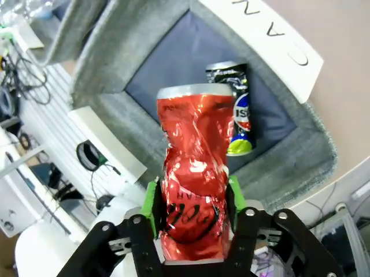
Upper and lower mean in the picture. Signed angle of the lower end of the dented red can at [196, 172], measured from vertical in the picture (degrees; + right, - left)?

-2

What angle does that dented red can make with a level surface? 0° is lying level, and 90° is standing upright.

20 deg.

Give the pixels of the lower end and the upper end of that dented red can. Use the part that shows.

[192, 261] and [199, 83]

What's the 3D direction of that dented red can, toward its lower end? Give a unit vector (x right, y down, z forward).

(-0.03, 1.00, 0.04)

